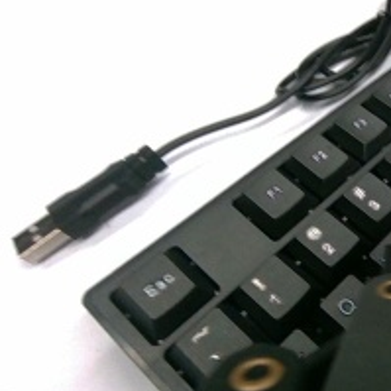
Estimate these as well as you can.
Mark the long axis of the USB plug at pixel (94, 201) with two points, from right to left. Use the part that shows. (156, 154) and (20, 257)
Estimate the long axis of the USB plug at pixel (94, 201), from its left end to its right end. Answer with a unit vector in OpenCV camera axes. (0.73, -0.68, 0.08)
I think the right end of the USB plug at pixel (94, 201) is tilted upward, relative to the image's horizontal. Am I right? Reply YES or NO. YES
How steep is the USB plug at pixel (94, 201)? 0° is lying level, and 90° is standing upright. 7 degrees
